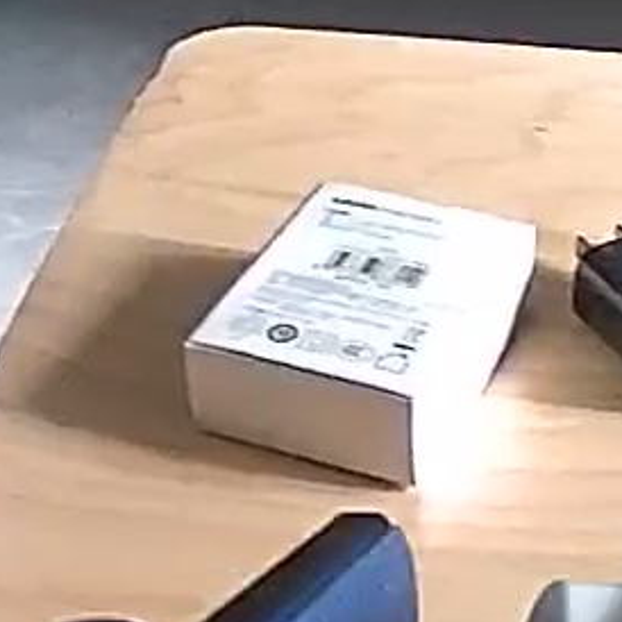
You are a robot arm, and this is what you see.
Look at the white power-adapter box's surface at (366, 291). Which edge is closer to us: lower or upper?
the lower edge
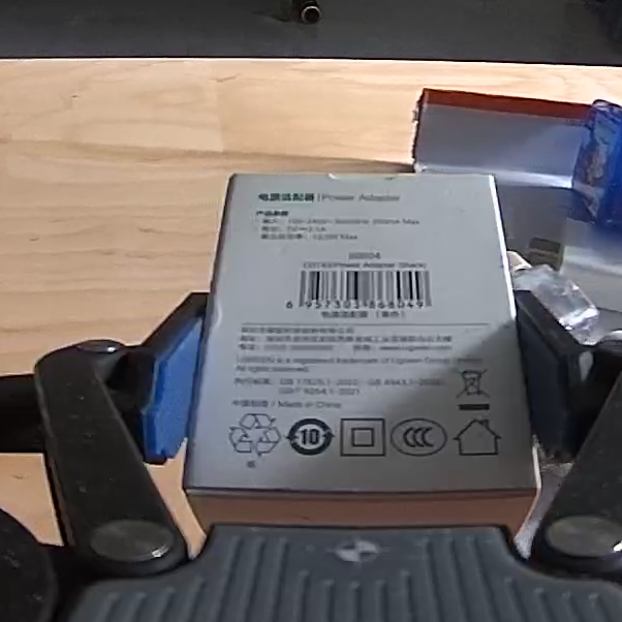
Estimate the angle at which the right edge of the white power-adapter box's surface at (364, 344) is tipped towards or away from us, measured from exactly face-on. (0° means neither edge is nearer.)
0 deg
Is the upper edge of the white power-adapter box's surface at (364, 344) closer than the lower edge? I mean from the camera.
no
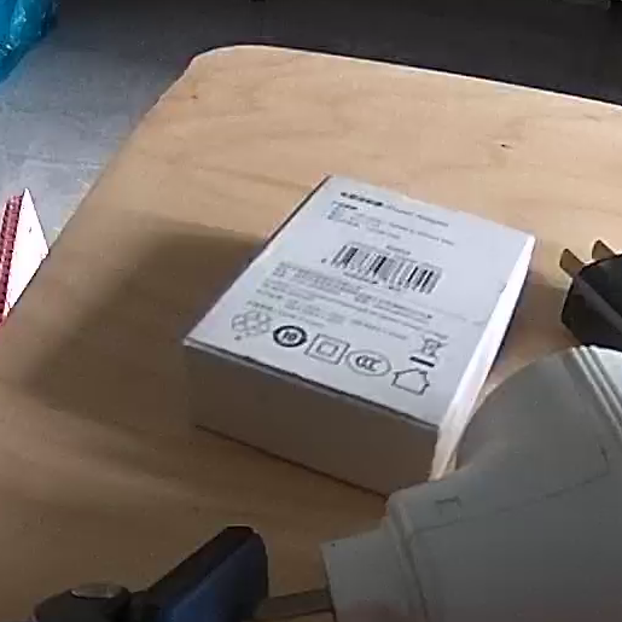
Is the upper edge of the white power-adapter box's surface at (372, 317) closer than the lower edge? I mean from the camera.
no
